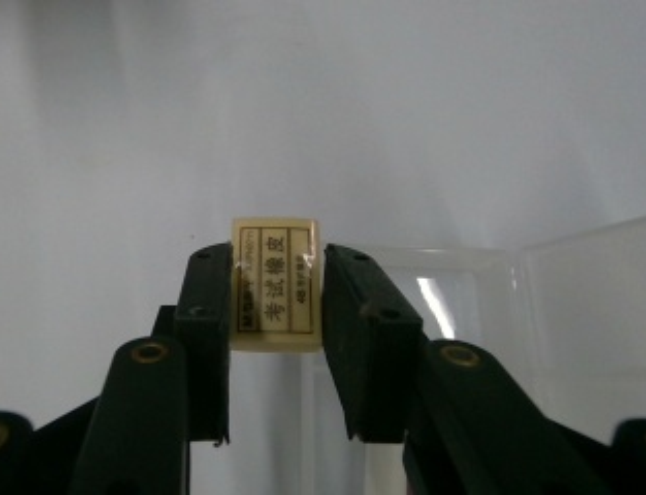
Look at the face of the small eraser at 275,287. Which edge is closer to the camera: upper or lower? lower
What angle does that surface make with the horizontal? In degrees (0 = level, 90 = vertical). 6°
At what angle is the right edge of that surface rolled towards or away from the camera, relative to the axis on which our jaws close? towards by 5°
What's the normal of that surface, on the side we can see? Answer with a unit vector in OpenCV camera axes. (0.12, -0.33, -0.94)
